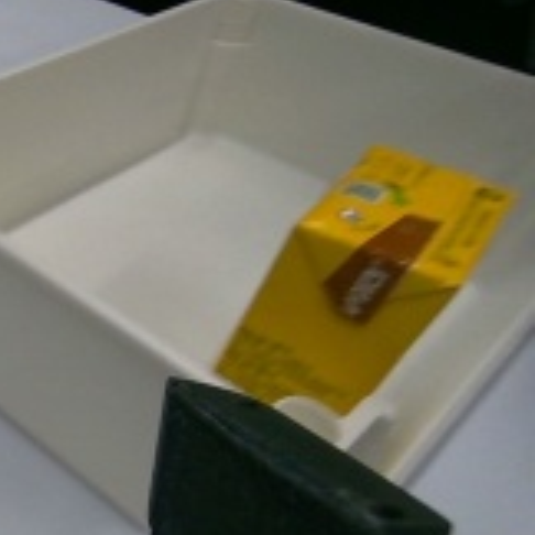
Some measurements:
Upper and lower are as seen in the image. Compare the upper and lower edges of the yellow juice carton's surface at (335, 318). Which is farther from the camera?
The lower edge

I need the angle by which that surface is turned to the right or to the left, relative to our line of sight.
To the left by 21 deg

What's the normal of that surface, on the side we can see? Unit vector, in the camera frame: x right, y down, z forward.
[-0.36, 0.43, -0.83]

